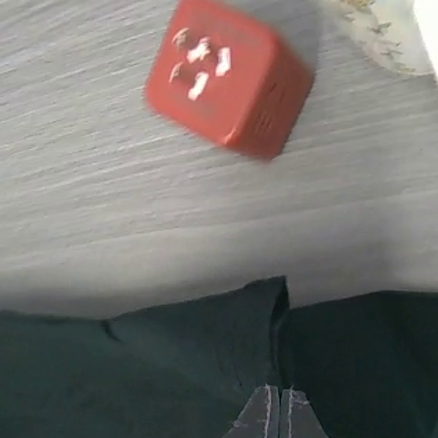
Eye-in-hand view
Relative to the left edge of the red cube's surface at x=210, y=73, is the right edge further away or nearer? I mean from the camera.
Nearer
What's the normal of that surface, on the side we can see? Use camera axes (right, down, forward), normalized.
[-0.44, 0.01, -0.90]
